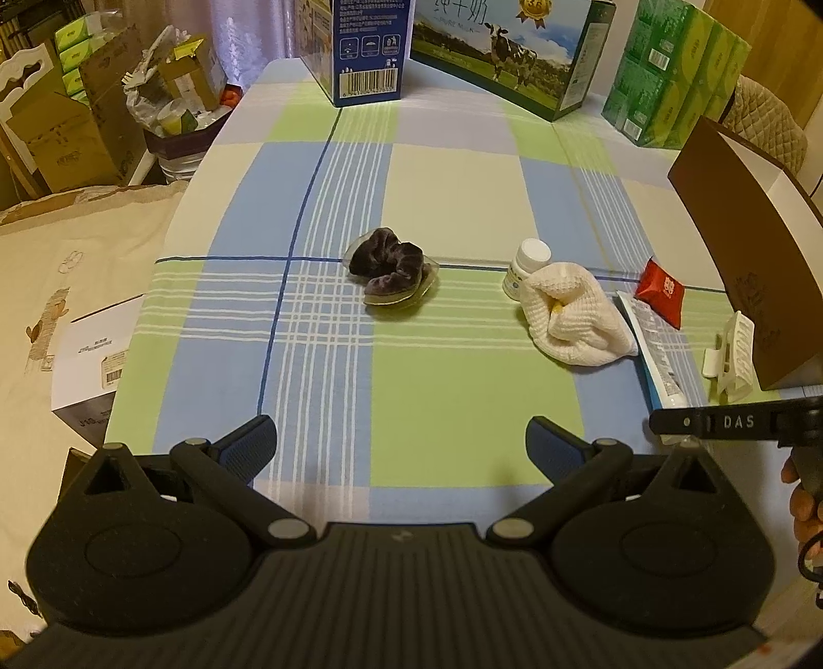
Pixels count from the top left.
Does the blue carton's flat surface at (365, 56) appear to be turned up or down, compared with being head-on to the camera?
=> Down.
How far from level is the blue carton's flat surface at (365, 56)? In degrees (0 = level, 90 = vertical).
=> 90 degrees.
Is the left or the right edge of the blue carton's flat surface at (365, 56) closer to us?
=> The left edge.
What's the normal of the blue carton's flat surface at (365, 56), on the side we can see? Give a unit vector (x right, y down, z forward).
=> (0.39, 0.82, -0.41)
